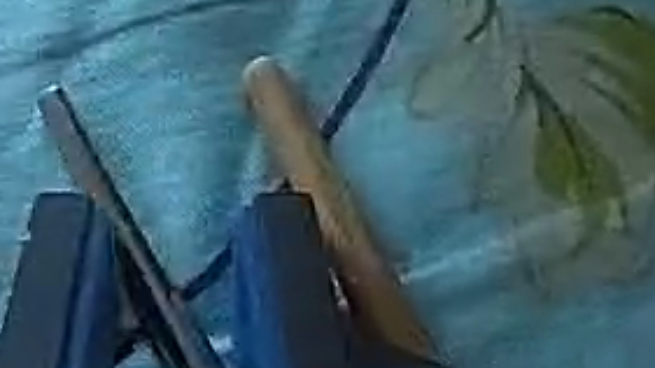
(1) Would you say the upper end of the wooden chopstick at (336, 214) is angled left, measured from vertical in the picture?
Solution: Yes
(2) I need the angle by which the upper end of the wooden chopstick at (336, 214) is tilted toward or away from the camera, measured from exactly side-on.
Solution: Away by 13 degrees
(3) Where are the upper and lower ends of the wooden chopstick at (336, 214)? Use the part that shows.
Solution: (252, 61) and (420, 366)
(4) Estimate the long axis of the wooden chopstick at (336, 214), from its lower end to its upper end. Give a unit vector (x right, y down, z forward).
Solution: (-0.47, -0.85, 0.25)
